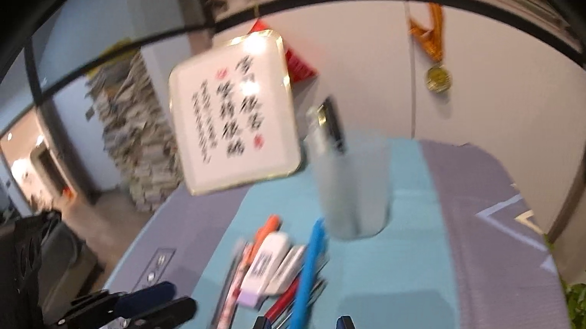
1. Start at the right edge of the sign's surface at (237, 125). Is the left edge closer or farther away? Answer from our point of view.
Farther away.
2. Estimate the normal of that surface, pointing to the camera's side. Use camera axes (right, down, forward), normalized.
[-0.11, 0.05, -0.99]
